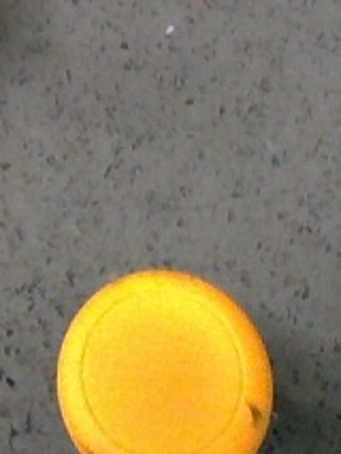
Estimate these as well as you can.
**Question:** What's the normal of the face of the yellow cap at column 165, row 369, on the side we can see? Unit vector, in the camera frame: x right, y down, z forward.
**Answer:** [-0.07, -0.41, -0.91]

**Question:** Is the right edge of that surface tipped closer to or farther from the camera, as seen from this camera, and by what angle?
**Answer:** Closer to the camera by 4 degrees

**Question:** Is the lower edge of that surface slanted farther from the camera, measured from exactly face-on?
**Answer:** Nope

